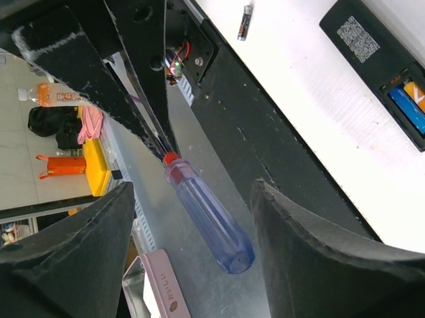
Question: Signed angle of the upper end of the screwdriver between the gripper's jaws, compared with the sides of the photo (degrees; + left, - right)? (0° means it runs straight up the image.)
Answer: 35

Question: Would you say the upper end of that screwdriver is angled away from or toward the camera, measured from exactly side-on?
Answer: away

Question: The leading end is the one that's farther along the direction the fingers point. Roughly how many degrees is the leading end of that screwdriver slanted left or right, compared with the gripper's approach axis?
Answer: left by 25°

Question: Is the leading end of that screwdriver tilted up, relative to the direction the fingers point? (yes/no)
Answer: no

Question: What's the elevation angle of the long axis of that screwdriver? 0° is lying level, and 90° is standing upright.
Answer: 9°

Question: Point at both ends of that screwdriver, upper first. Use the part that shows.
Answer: (166,154) and (246,269)

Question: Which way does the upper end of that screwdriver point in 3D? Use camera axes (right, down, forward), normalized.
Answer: [-0.43, -0.46, 0.77]

